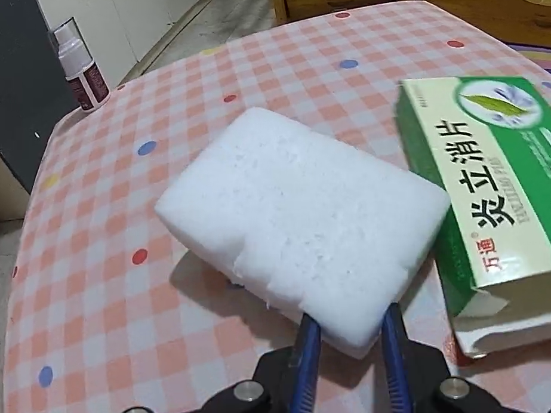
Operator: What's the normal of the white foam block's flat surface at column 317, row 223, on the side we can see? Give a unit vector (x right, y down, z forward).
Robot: x=-0.17, y=-0.54, z=-0.82
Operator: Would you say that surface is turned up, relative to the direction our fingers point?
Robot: yes
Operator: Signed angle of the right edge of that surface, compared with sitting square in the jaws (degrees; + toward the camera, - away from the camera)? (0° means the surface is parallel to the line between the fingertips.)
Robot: 0
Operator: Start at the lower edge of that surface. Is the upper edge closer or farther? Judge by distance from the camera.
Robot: farther
